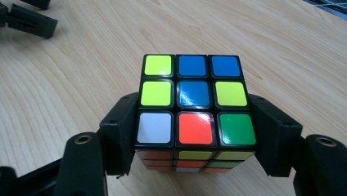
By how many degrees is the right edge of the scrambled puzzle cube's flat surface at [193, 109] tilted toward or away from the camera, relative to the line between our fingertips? away from the camera by 2 degrees
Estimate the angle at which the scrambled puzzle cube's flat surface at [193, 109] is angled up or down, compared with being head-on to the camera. up by 26 degrees
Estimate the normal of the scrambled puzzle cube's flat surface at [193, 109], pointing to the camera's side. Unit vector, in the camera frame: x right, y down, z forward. [0.04, -0.48, -0.87]
